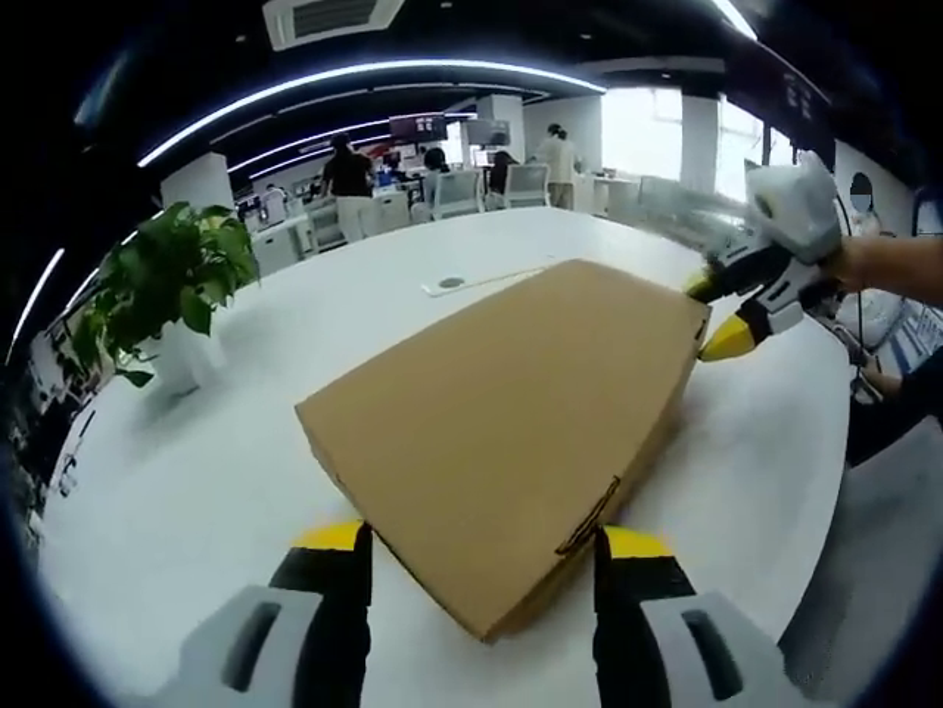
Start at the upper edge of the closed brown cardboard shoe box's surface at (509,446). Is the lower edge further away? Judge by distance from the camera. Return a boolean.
false
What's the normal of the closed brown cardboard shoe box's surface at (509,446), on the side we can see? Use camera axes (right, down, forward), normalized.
x=-0.05, y=-0.77, z=-0.64
